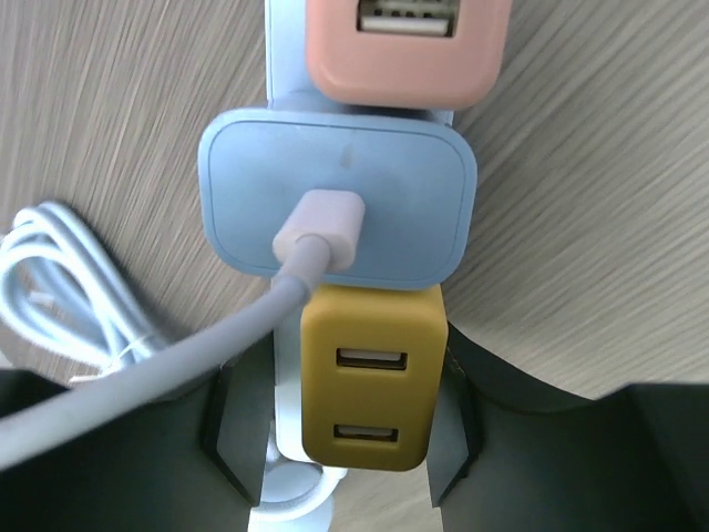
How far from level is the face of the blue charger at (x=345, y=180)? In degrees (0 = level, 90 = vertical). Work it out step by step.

Normal (right, down, forward): (-0.15, 0.39, -0.91)
Up: (-0.42, 0.38, -0.82)
Result: 17 degrees

